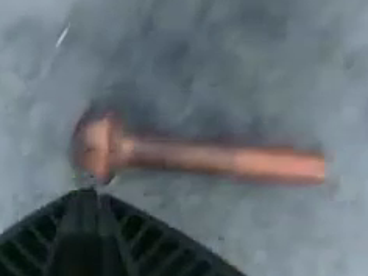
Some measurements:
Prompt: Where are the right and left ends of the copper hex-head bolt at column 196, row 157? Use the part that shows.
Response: column 325, row 171 and column 72, row 144

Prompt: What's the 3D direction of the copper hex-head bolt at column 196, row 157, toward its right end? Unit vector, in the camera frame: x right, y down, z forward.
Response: [0.92, 0.10, 0.37]

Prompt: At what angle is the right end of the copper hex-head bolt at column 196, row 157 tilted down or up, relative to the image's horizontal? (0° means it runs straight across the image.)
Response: 6° down

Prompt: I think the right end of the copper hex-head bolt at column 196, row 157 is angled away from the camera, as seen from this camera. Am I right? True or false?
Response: true

